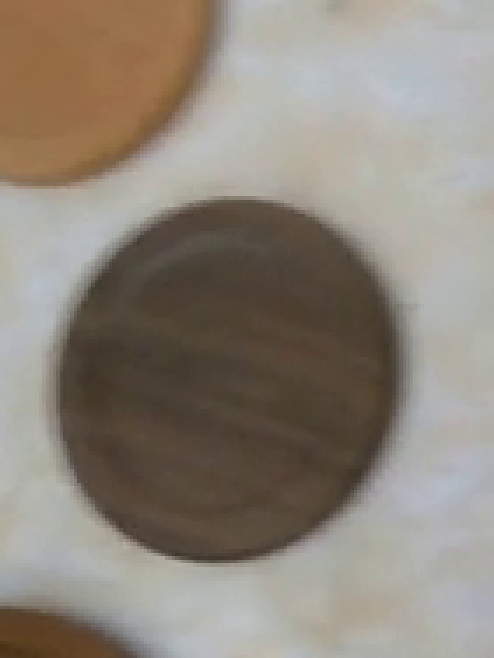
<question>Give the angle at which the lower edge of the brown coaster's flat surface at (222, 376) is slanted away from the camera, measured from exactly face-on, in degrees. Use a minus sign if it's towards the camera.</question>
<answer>-18</answer>
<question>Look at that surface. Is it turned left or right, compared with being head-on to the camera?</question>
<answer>left</answer>
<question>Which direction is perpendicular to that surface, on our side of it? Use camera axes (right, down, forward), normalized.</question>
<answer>x=-0.48, y=-0.29, z=-0.83</answer>
